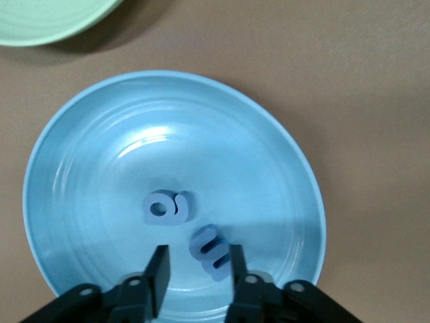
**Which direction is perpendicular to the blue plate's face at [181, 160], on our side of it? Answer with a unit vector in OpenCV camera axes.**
x=-0.14, y=0.22, z=-0.96

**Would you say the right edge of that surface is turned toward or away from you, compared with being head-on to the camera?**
toward

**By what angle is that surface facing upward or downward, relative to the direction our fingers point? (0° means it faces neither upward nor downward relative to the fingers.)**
6 degrees down

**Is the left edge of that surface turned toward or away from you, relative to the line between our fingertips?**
away

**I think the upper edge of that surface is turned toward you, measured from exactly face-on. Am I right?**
yes

